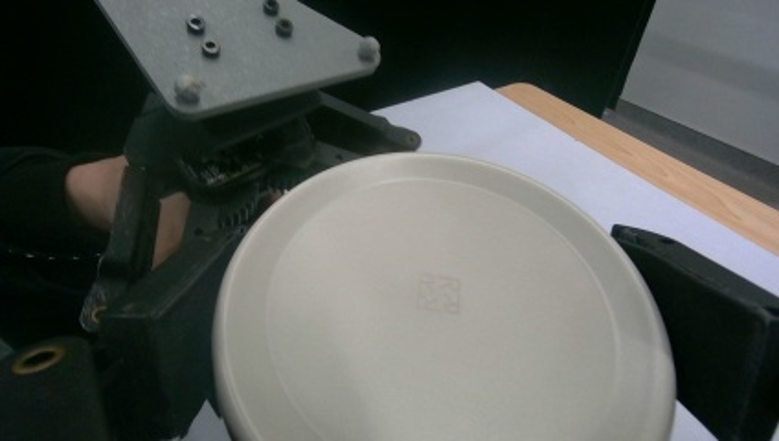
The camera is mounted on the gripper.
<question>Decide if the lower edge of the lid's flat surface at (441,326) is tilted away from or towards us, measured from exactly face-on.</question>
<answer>towards</answer>
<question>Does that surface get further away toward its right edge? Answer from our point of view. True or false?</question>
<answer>true</answer>
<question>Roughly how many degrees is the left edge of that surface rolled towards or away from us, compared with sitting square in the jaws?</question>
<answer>towards by 4 degrees</answer>
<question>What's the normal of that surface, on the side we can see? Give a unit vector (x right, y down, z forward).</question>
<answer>x=0.08, y=-0.61, z=-0.79</answer>
